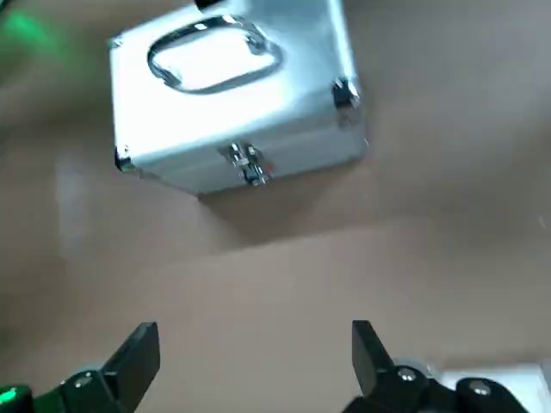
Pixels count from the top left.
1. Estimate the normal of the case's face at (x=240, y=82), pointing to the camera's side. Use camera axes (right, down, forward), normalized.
x=-0.28, y=-0.11, z=-0.95
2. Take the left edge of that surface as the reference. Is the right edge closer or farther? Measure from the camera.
Closer.
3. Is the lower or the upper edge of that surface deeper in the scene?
Upper.
